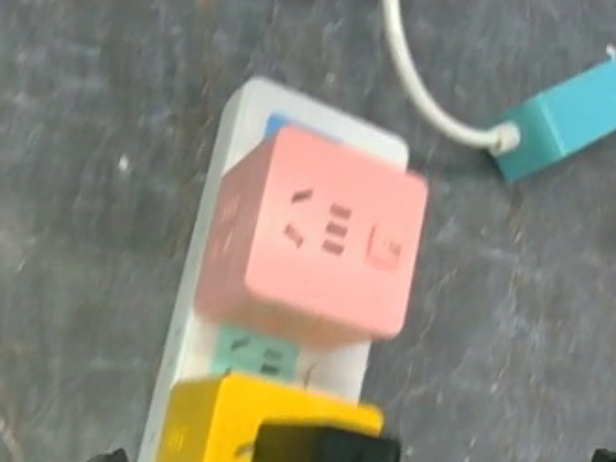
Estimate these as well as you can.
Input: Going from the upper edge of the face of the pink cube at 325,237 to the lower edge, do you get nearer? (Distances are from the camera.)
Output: yes
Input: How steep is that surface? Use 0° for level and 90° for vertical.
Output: 1°
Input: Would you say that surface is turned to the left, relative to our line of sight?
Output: no
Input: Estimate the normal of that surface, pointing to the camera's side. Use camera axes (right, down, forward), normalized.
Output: [0.40, -0.21, -0.89]
